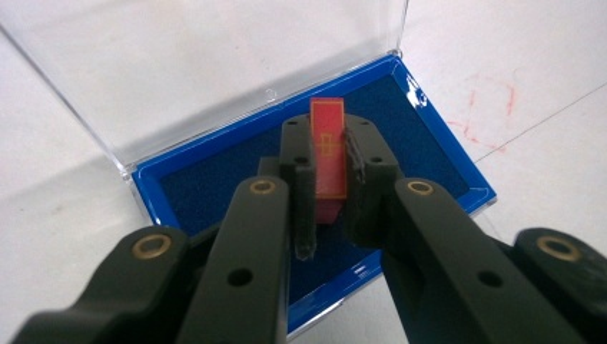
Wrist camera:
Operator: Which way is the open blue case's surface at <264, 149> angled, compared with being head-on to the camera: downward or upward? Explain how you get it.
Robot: Normal (right, down, forward): [0.12, -0.29, -0.95]
Result: Upward.
